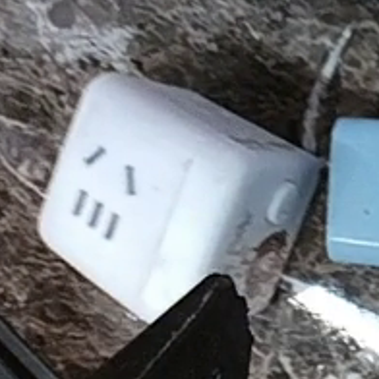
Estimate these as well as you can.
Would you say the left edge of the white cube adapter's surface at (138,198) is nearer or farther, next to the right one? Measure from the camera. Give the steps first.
Normal (right, down, forward): x=-0.53, y=0.02, z=-0.85
Result: farther
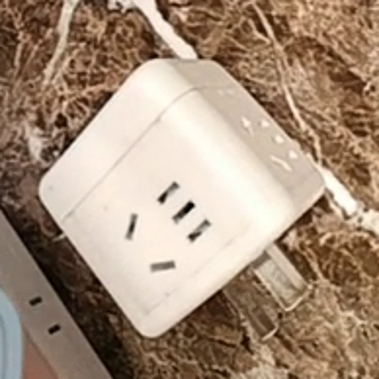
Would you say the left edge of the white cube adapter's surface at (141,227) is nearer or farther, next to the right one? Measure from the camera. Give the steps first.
Normal (right, down, forward): x=-0.36, y=0.15, z=-0.92
Result: farther
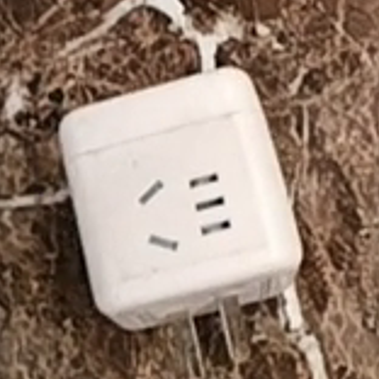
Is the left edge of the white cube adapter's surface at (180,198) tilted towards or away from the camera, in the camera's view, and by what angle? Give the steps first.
Normal (right, down, forward): x=-0.06, y=-0.24, z=-0.97
Result: 4° away
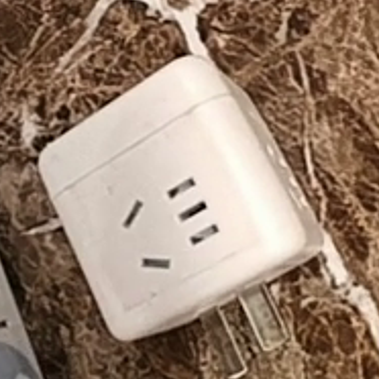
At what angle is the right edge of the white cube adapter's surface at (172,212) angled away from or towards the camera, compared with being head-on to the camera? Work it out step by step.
Normal (right, down, forward): x=-0.29, y=-0.07, z=-0.95
Result: 18° towards
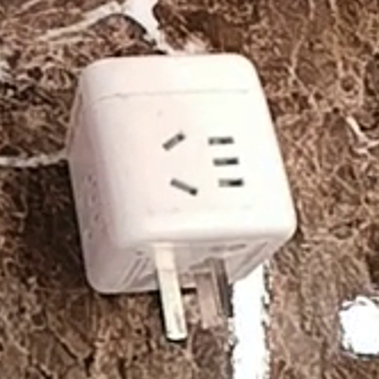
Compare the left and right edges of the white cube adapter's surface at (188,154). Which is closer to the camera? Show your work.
Normal (right, down, forward): x=0.26, y=-0.38, z=-0.89
Result: left
